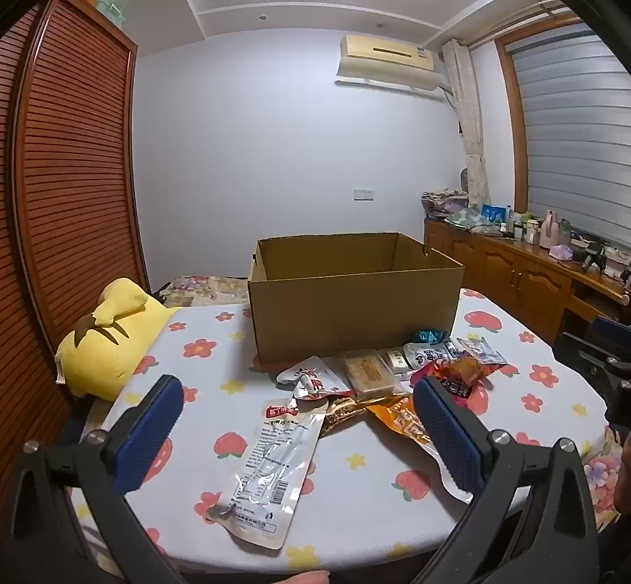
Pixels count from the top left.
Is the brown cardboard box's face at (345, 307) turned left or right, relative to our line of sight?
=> Right
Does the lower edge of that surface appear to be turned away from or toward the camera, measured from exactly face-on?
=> Away
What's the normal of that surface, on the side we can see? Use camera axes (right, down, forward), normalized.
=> (0.16, 0.43, -0.89)
